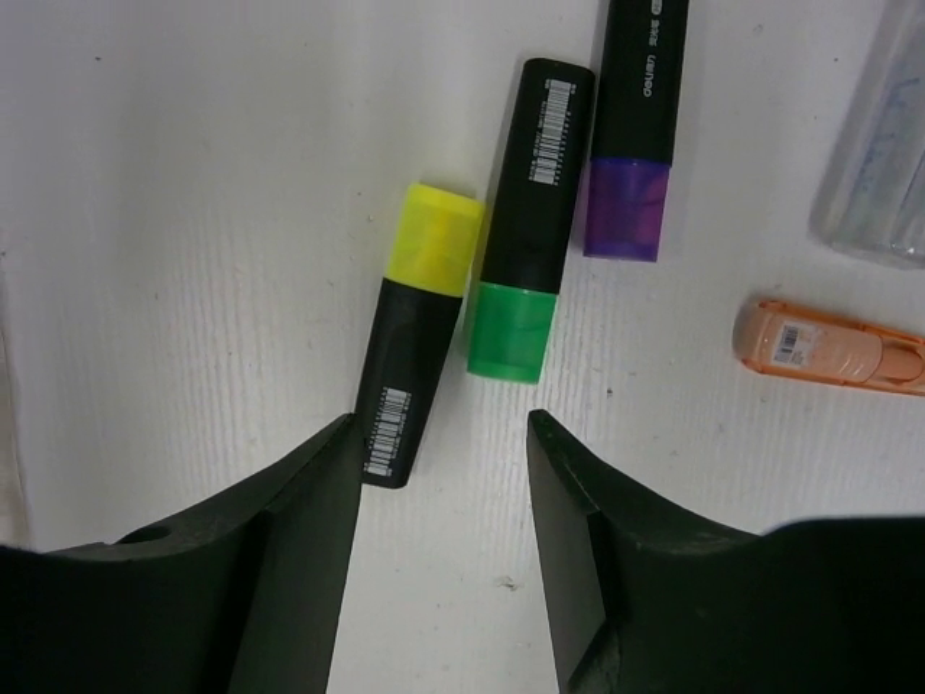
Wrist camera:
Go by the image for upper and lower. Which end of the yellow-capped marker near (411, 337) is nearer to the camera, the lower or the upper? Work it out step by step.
Ends: lower (378, 485); upper (443, 189)
Axis, upper to lower (right, down, forward): x=-0.23, y=0.96, z=0.18
Result: The upper end
